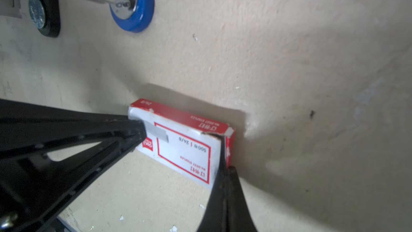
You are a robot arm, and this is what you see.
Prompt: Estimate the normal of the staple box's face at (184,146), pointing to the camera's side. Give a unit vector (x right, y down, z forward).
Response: [-0.54, 0.39, -0.74]

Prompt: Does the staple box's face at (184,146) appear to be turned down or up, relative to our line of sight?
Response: Down

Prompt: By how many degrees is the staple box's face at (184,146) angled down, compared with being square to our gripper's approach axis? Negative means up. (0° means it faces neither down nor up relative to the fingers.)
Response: -10

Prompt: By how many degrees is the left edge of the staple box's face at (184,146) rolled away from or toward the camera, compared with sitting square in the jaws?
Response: Away from the camera by 27 degrees

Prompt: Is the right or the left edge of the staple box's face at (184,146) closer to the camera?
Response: The right edge

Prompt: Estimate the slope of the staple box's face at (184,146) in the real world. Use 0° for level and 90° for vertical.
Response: 5 degrees

